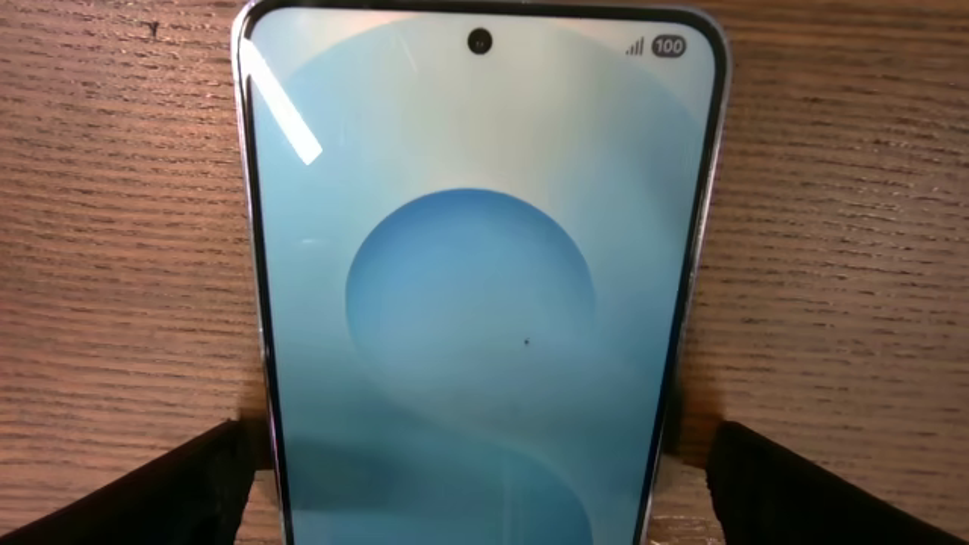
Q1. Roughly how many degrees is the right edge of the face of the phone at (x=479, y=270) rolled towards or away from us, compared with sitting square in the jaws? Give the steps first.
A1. Normal (right, down, forward): [0.00, 0.28, -0.96]
Line between the fingertips: [1.00, 0.01, 0.00]
Result: 0 degrees

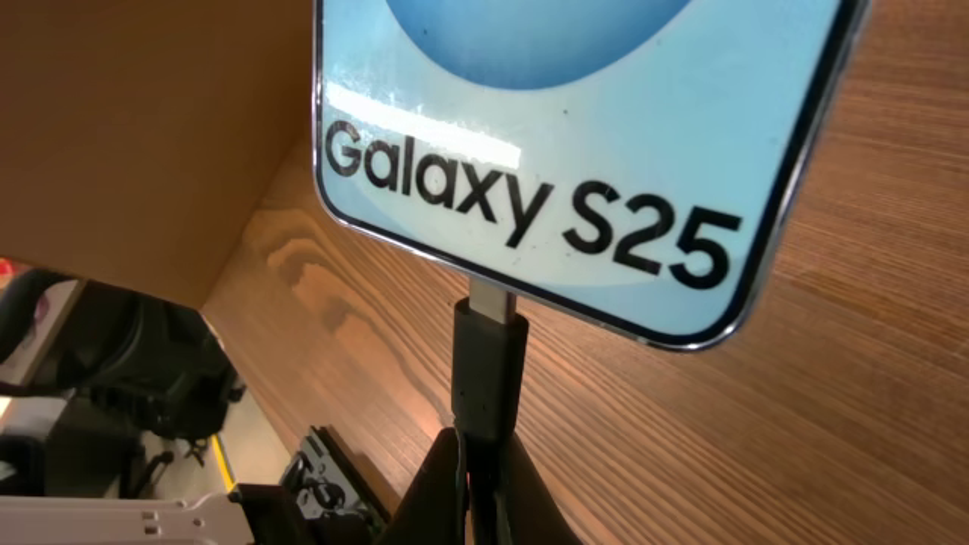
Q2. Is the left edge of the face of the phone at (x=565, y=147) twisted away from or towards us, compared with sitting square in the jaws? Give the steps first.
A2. Normal (right, down, forward): [-0.54, 0.23, -0.81]
Line between the fingertips: [1.00, 0.01, 0.00]
Result: away

